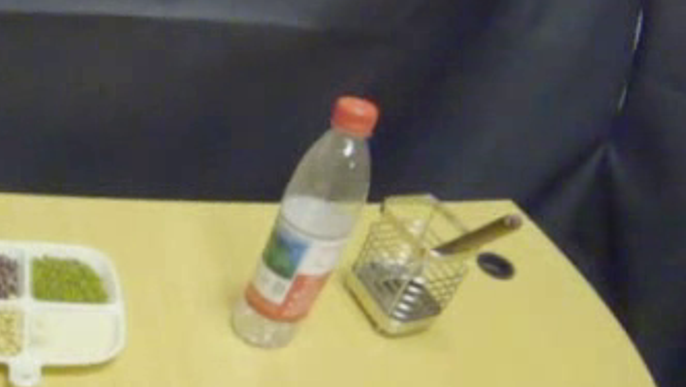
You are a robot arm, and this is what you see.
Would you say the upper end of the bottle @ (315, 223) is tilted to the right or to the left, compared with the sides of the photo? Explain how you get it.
Ends: upper (363, 98); lower (252, 344)
Result: Right
